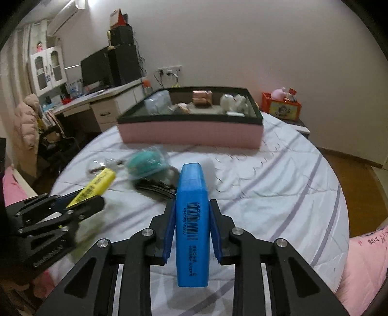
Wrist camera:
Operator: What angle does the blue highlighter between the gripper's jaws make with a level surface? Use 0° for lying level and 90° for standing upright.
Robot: 18°
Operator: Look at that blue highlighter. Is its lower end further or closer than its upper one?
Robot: closer
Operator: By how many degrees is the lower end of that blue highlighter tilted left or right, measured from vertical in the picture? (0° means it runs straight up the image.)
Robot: 1° right
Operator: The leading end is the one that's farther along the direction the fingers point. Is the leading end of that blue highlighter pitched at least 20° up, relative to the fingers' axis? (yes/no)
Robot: yes
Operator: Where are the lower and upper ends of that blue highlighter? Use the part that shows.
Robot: (193, 287) and (190, 163)
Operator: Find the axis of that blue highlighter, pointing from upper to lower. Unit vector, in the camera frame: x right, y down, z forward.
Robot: [0.03, 0.83, -0.55]
